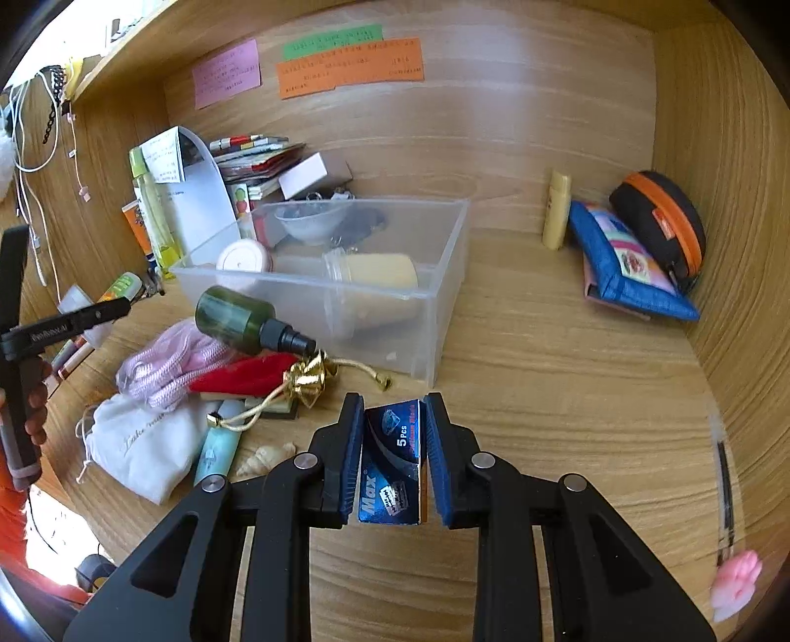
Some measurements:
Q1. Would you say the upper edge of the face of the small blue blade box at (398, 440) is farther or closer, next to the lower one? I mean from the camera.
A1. Farther

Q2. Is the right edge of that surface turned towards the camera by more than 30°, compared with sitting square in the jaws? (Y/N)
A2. N

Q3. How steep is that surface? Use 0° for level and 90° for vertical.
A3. 15°

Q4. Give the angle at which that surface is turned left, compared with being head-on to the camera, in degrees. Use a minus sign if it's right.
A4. 18

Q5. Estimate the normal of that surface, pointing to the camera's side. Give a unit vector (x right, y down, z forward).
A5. x=-0.30, y=-0.65, z=-0.70

